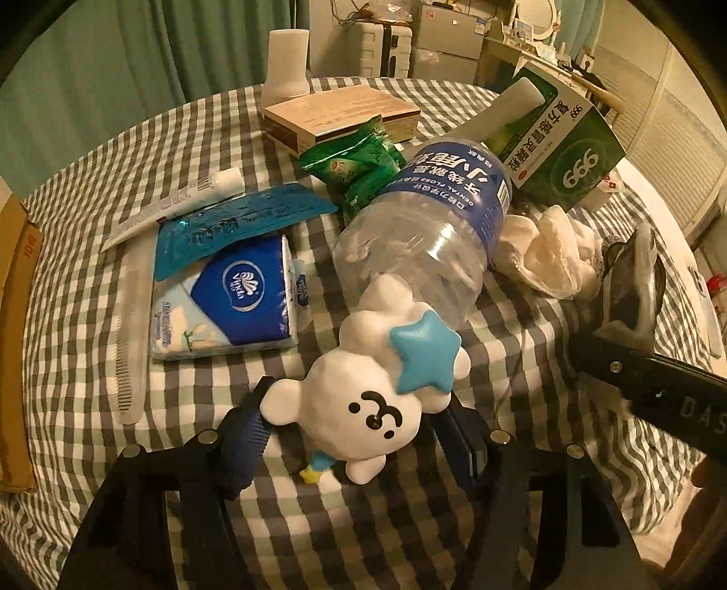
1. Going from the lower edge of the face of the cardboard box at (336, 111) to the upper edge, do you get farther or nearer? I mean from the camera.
farther
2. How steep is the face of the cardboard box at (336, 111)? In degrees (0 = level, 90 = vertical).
3 degrees
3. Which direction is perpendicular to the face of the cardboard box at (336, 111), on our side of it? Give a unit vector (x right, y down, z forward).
(0.10, -0.47, -0.88)
